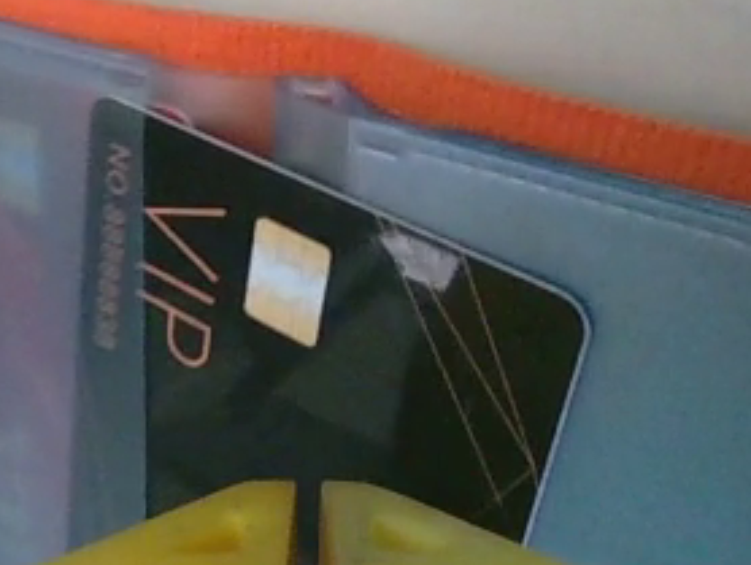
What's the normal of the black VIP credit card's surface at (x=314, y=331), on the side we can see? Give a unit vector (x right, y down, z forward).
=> x=-0.55, y=0.35, z=-0.76
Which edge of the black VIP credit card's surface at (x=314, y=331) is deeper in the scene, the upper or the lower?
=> The lower edge.
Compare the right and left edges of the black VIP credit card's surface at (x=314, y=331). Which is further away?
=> The left edge.
